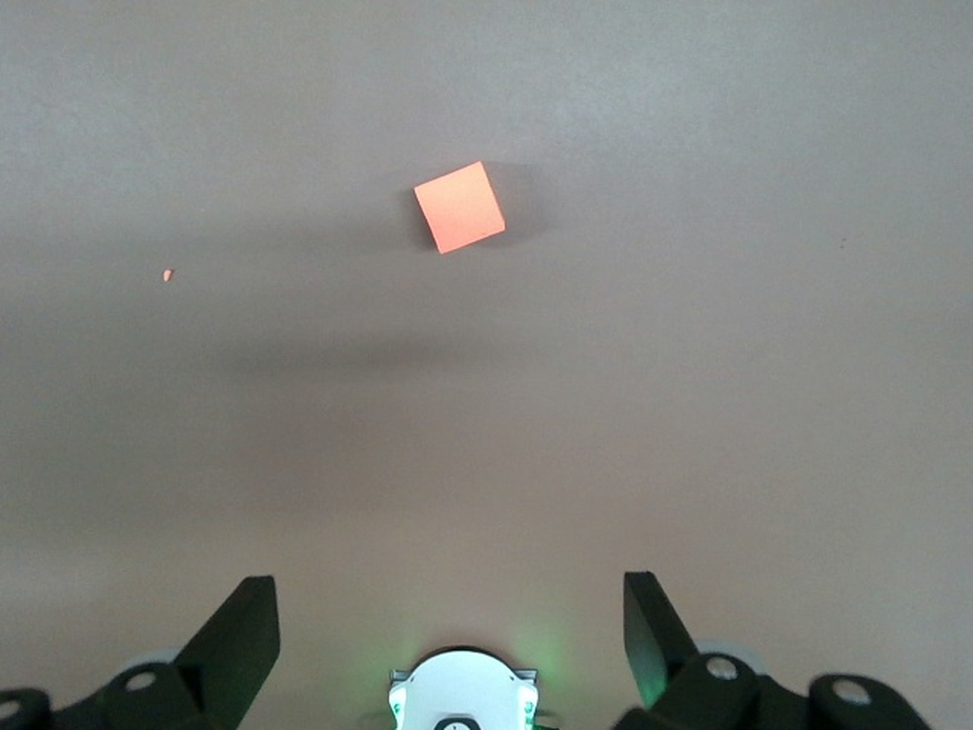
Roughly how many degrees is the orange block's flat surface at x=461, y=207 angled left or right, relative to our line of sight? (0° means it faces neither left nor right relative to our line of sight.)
Left by 5 degrees.
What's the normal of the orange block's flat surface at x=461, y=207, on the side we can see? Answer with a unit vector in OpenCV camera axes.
[-0.05, 0.28, -0.96]
